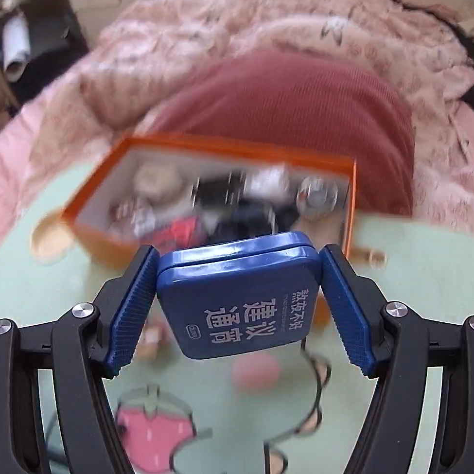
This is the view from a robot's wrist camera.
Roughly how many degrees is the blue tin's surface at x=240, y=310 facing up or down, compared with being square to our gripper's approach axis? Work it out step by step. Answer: Normal (right, down, forward): (0.15, 0.61, -0.78)
Fingers: (0.01, -0.46, 0.89)
Result: 11° down
